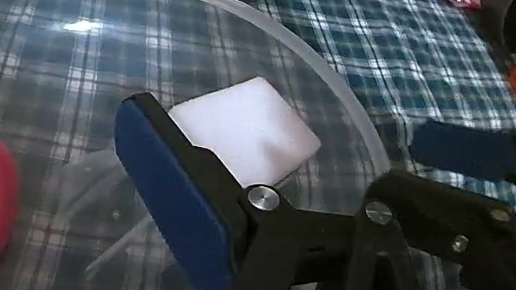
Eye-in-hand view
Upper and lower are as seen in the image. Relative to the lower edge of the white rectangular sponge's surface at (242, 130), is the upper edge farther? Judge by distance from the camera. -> Yes
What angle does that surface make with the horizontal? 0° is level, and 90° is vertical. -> 4 degrees
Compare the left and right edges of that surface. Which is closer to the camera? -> Left
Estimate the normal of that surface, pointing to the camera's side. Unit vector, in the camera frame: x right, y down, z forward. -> (0.44, -0.51, -0.74)
